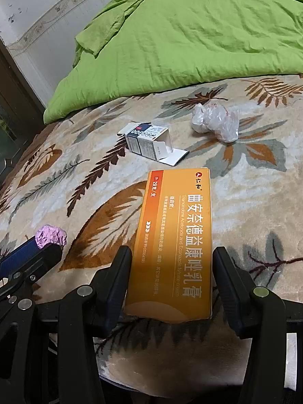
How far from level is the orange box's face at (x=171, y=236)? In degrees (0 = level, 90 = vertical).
14°.

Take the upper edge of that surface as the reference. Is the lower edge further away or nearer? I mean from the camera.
Nearer.

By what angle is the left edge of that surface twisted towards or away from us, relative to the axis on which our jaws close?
7° away.

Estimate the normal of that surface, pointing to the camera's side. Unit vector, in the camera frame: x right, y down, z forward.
[-0.19, -0.58, -0.79]

